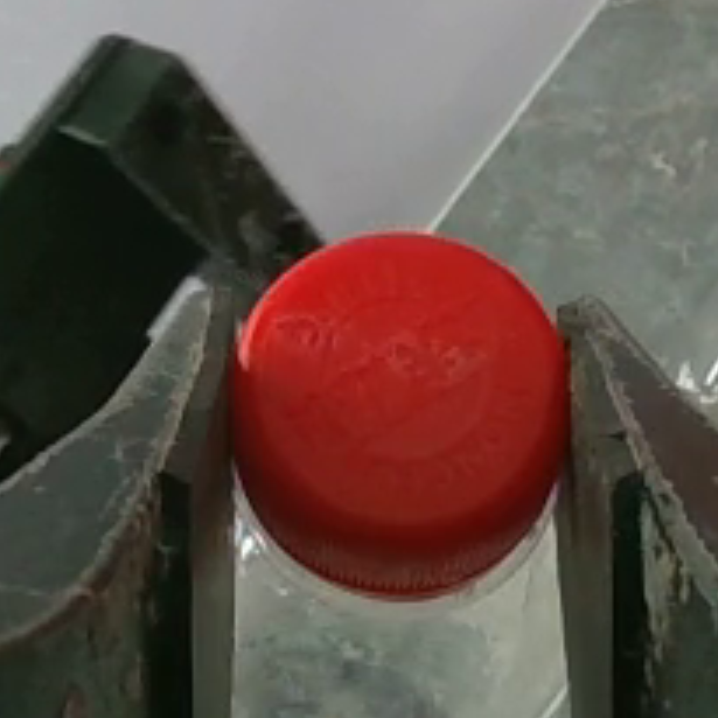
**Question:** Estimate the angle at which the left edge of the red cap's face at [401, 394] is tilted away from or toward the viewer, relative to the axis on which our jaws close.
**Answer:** 1° toward

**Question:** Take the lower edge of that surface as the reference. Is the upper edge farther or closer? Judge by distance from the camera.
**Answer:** farther

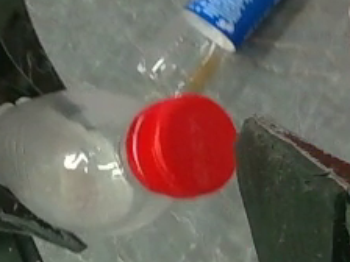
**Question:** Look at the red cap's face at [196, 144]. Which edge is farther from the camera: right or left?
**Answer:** right

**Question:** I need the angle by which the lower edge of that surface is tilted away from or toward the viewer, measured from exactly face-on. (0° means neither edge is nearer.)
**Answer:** 3° toward

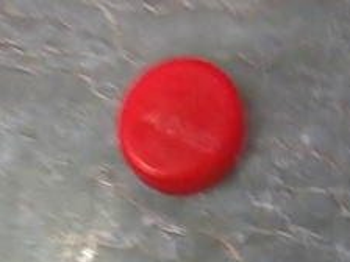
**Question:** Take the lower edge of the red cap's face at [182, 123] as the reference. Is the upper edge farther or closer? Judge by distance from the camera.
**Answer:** farther

